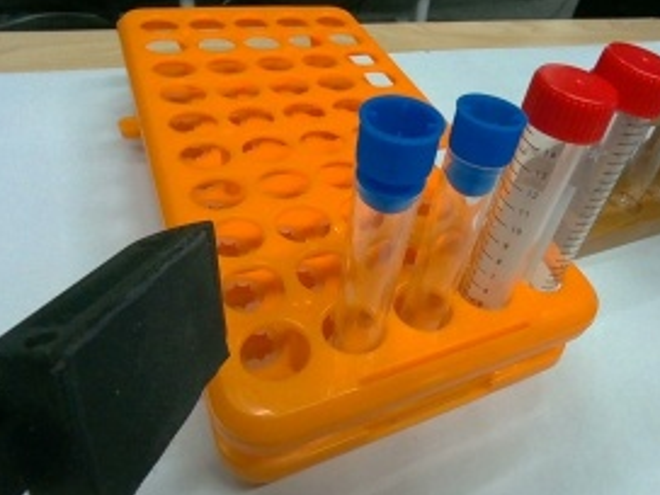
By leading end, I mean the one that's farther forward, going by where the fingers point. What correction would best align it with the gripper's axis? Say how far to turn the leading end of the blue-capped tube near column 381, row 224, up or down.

Turn it 60 deg up

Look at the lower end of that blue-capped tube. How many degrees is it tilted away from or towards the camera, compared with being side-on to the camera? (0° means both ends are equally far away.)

51 deg away from the camera

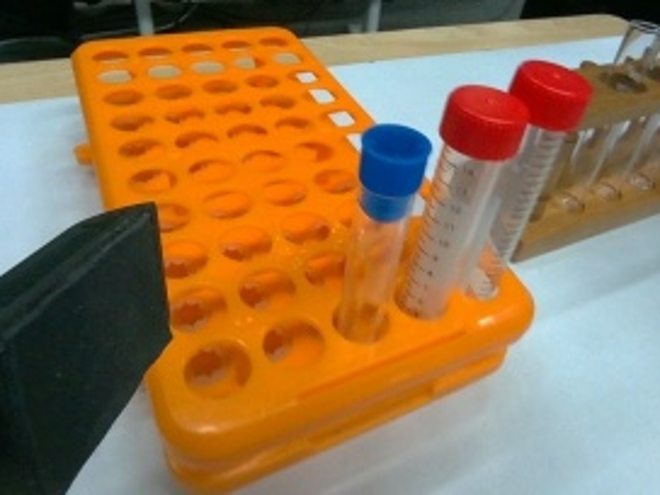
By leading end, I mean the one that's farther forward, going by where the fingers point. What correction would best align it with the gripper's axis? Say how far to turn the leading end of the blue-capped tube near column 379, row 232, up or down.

Turn it 66 deg up

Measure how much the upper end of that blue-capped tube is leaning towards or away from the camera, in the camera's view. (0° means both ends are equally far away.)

46 deg towards the camera

